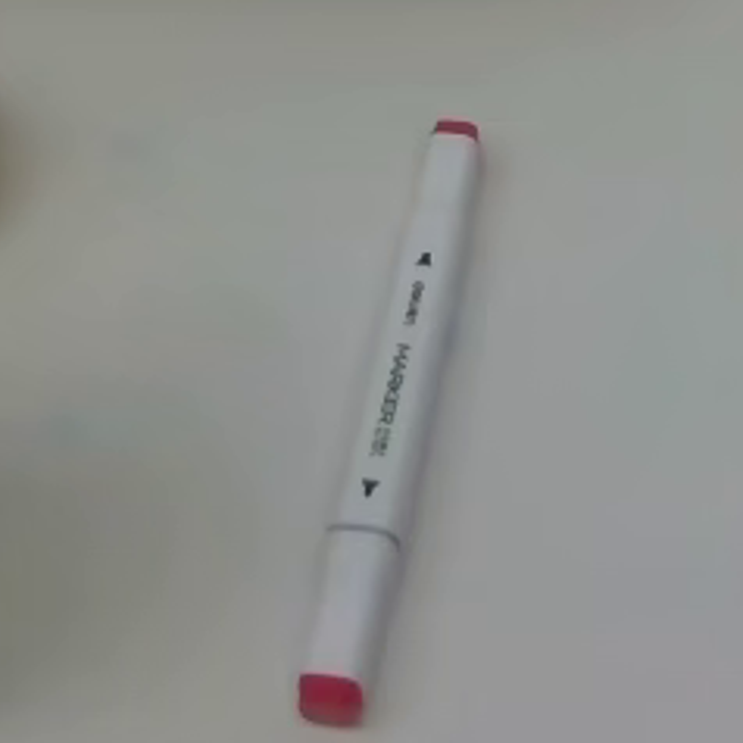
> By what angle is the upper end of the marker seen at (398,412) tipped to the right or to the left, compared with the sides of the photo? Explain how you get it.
Ends: upper (467,122); lower (324,724)
Result: 13 degrees to the right
